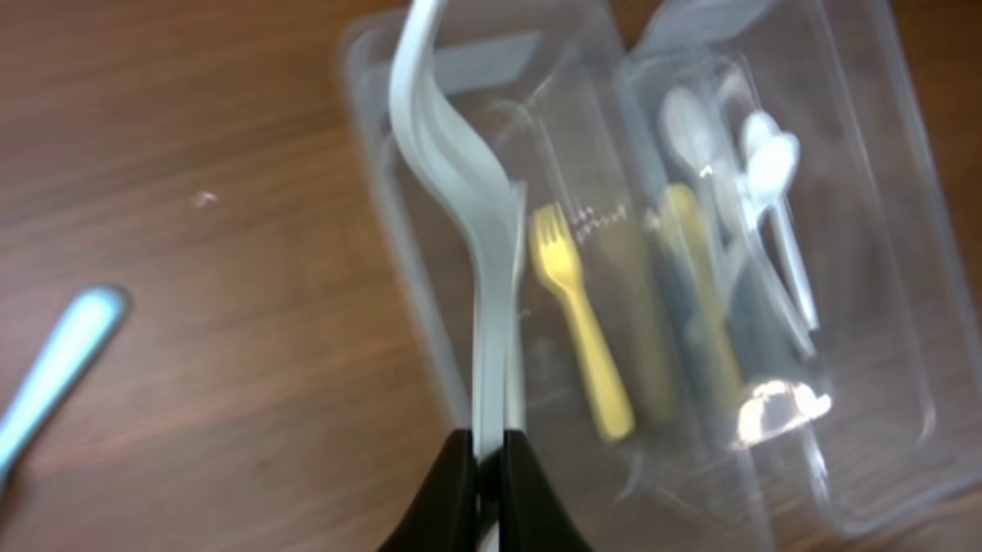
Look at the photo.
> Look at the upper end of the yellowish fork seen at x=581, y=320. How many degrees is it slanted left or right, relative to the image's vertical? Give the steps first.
Ends: upper x=541, y=208; lower x=623, y=438
Result: 19 degrees left
